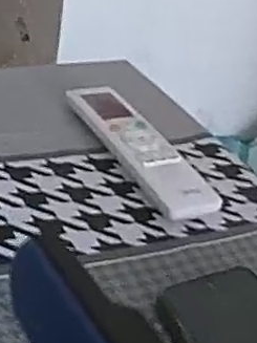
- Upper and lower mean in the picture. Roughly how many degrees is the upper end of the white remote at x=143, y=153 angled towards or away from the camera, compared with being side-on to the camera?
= 45 deg away
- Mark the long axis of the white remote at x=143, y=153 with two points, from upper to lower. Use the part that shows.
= x=74, y=82 and x=209, y=225
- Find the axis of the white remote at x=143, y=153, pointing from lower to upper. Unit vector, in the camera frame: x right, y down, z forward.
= (-0.49, -0.53, 0.69)
